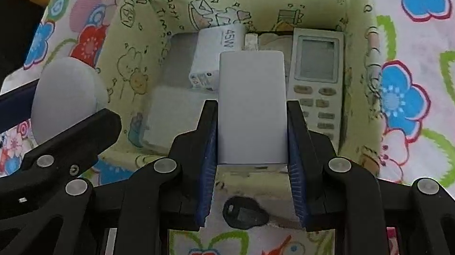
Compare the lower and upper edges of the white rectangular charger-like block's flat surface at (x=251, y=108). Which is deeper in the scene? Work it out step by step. Normal (right, down, forward): x=-0.09, y=-0.15, z=-0.98
Result: upper
